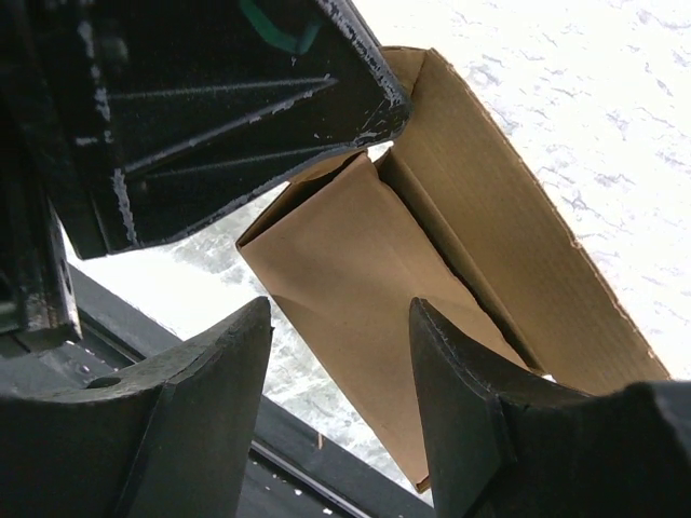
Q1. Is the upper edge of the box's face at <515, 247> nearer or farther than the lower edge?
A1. Nearer

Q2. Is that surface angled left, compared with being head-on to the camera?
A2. Yes

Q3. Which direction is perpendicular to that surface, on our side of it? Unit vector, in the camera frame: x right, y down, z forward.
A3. x=-0.79, y=0.57, z=-0.22

